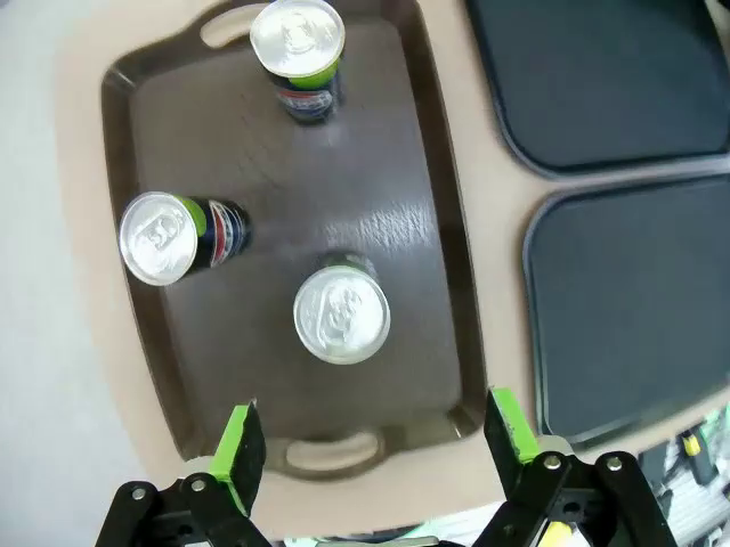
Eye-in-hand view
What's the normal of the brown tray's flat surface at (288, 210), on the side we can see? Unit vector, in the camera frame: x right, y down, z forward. (0.02, 0.14, -0.99)
